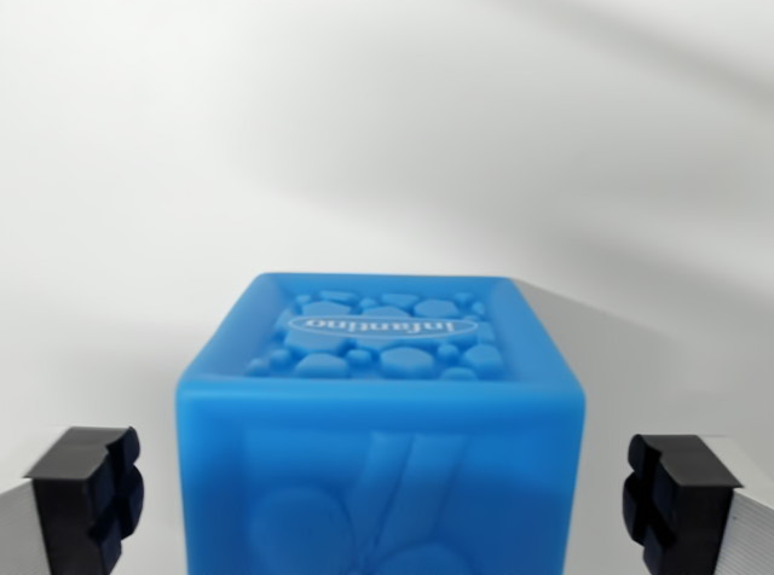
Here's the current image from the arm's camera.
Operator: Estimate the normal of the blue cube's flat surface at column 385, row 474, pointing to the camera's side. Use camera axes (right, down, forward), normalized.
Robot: [-0.01, 0.25, -0.97]
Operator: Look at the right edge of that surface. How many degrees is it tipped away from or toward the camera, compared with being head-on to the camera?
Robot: 1 deg toward the camera
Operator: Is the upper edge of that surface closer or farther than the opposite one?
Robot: Closer
